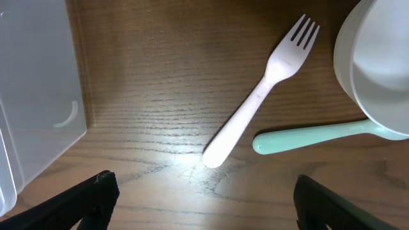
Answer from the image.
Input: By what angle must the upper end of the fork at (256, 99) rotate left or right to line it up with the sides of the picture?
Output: Turn it left by 37°
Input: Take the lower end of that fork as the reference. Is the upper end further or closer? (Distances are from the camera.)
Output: Closer
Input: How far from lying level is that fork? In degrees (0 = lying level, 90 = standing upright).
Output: 3°
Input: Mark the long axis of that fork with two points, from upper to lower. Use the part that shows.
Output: (315, 20) and (205, 165)
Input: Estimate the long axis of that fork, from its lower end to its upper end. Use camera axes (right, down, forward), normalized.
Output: x=0.51, y=-0.77, z=-0.37
